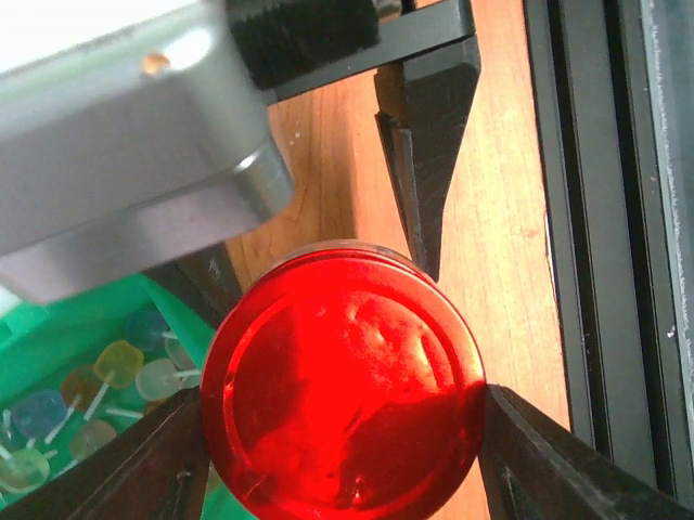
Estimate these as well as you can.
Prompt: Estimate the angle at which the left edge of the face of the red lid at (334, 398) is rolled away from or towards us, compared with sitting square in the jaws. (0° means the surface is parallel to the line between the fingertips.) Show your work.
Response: Normal (right, down, forward): x=0.00, y=-0.07, z=-1.00
Line between the fingertips: x=1.00, y=0.00, z=0.00
Result: 0°.

